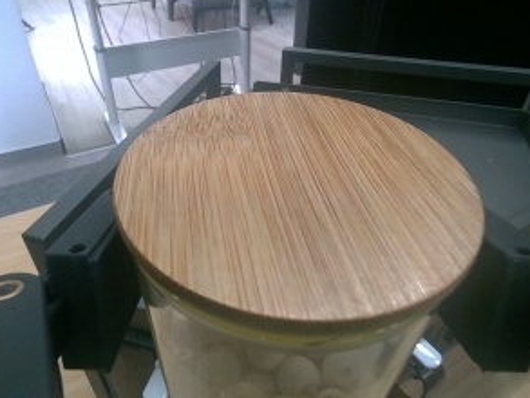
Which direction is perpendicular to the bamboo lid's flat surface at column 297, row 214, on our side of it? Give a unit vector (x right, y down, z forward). (0.06, -0.73, -0.68)
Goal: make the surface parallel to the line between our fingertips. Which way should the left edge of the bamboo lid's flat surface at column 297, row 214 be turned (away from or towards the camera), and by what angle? turn it away from the camera by 2°
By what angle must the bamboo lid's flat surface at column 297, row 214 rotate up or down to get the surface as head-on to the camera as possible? turn it down by 45°
